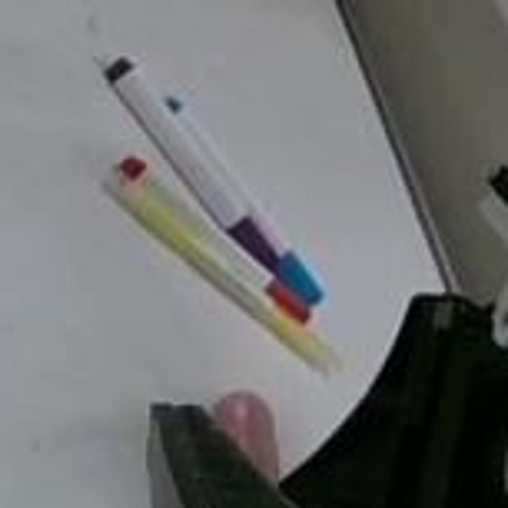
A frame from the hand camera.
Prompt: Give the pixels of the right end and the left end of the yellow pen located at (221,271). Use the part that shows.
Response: (331,372) and (112,172)

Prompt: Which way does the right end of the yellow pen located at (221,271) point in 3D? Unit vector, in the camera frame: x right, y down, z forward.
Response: (0.63, 0.60, 0.49)

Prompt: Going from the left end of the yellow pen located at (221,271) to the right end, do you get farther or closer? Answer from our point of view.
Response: farther

